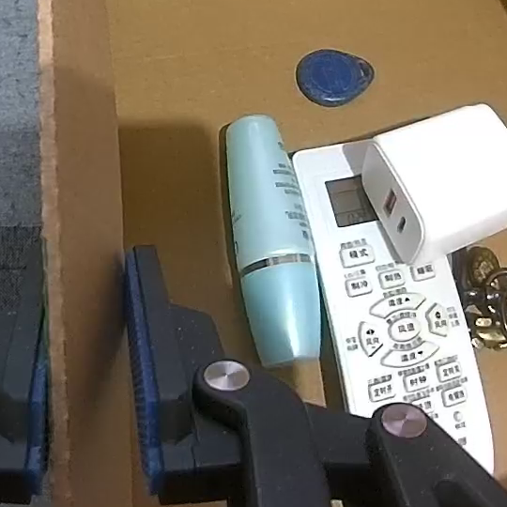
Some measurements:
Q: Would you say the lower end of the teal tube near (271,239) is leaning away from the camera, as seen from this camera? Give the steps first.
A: Ends: lower (289,363); upper (247,116)
Axis, upper to lower (right, down, forward): (0.16, 0.95, -0.27)
Result: No
